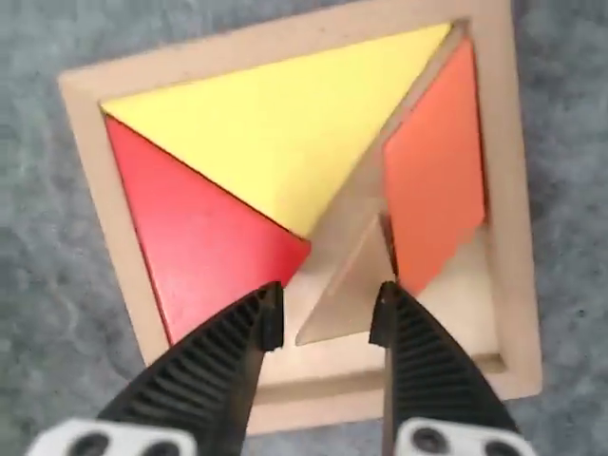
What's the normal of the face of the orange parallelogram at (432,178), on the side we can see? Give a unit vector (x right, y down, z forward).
(-0.09, 0.21, -0.97)

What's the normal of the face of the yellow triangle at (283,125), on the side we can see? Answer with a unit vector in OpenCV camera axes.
(-0.09, 0.19, -0.98)

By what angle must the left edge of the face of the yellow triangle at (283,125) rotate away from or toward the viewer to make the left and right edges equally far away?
Turn it 8° toward the viewer.

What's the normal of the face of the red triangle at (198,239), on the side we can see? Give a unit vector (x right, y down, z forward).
(-0.08, 0.21, -0.97)

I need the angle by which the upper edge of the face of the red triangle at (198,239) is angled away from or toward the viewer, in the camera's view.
14° toward.

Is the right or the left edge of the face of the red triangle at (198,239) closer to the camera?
Right.

